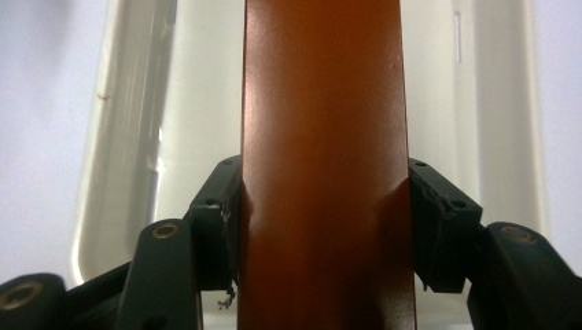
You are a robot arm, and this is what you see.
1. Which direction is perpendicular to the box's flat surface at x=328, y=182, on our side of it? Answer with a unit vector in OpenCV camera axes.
(0.00, -0.13, -0.99)
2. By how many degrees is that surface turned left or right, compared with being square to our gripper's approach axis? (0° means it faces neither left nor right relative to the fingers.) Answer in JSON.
{"direction": "none", "degrees": 0}
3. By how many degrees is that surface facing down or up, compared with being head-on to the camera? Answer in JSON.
{"direction": "up", "degrees": 4}
